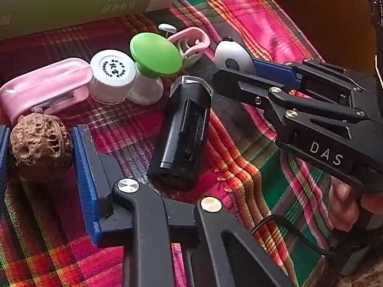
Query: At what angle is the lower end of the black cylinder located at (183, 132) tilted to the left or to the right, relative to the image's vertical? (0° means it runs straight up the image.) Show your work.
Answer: Ends: lower (169, 188); upper (193, 76)
Result: left by 12 degrees
